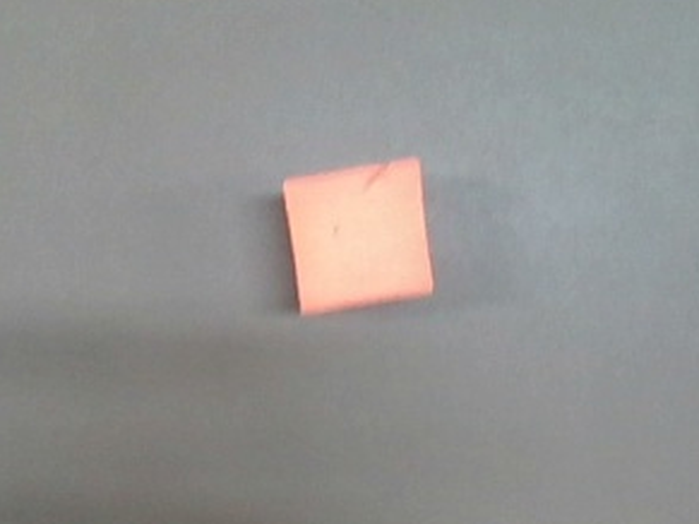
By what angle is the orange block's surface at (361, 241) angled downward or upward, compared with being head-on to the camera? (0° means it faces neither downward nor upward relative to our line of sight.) downward by 1 degree
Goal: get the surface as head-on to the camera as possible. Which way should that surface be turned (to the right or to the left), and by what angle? turn it to the right by 1 degree
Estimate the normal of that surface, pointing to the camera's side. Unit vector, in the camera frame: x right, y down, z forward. (-0.03, 0.04, -1.00)
